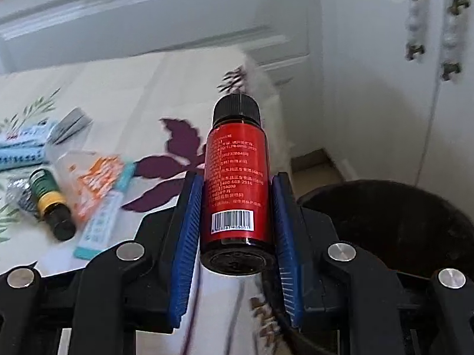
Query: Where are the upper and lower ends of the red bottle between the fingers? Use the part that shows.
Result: 236,93 and 238,275
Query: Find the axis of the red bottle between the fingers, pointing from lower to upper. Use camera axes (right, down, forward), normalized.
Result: x=-0.01, y=-0.81, z=0.59
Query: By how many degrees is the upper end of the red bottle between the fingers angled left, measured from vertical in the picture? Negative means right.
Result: 1
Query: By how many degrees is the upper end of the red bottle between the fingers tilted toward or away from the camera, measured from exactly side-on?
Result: 38 degrees away from the camera
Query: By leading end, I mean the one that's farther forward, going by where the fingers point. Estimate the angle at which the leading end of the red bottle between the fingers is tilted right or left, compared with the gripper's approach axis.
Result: 1 degree left
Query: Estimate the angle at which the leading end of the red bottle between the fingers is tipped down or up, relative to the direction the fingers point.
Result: 26 degrees up
